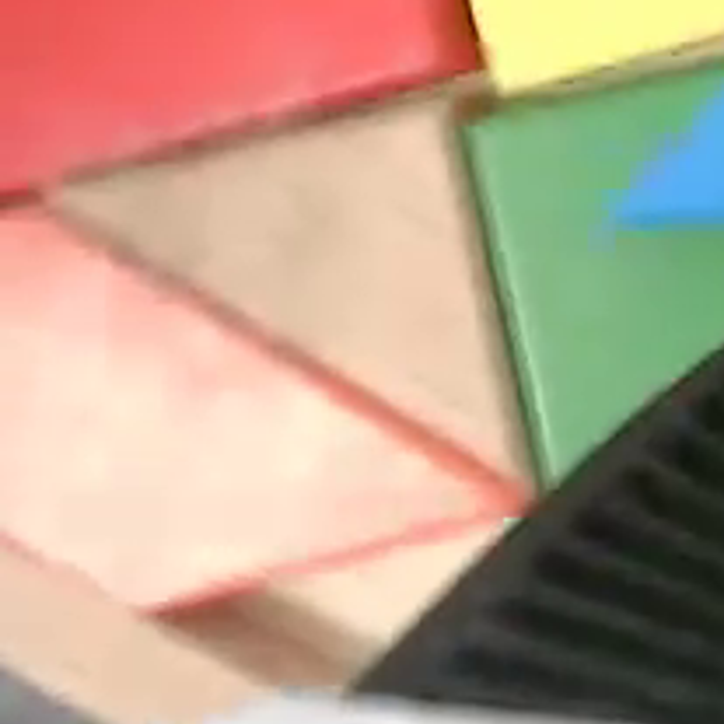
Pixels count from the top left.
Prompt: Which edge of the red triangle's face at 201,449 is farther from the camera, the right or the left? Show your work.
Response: Normal (right, down, forward): x=-0.39, y=0.20, z=-0.90
Result: left

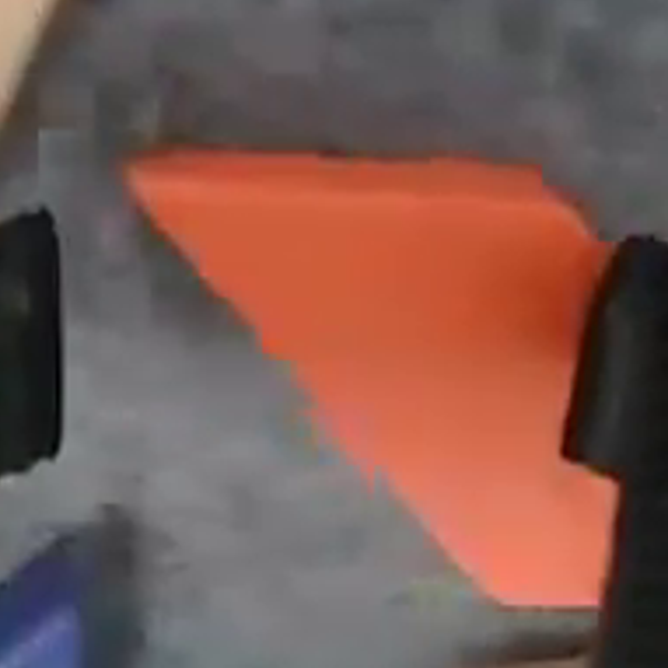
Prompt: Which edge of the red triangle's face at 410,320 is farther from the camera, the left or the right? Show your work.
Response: Normal (right, down, forward): x=0.09, y=0.61, z=-0.79
Result: right

